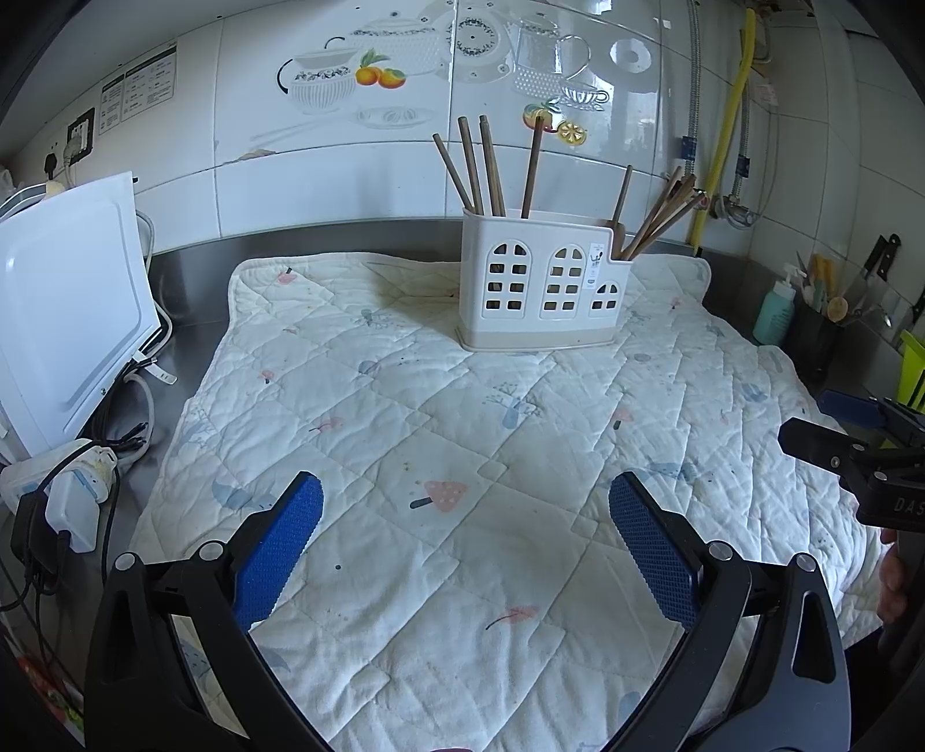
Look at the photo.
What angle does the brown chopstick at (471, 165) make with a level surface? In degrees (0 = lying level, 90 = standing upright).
63 deg
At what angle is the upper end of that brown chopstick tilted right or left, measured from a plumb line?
13 deg left
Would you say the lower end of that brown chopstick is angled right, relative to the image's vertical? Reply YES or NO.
YES
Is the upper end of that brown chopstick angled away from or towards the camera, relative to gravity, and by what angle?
25 deg towards
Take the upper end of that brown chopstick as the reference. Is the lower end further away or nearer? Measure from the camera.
Further away
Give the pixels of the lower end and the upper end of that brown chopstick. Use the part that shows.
(480, 214) and (462, 116)
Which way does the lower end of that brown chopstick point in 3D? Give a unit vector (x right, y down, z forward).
x=0.17, y=0.51, z=0.84
